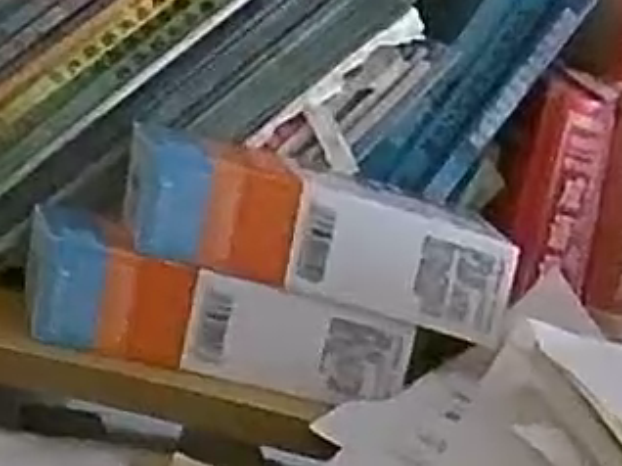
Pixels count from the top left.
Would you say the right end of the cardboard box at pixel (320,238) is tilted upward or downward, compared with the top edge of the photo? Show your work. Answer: Ends: right (509,300); left (126,186)
Result: downward
